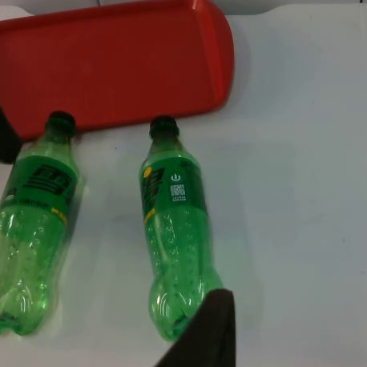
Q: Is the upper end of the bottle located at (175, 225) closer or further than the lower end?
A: Further
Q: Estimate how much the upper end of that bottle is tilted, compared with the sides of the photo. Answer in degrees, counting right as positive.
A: -5
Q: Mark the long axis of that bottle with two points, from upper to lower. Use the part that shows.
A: (165, 116) and (186, 338)
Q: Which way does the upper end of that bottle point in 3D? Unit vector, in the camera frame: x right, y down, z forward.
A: (-0.09, -0.79, 0.61)
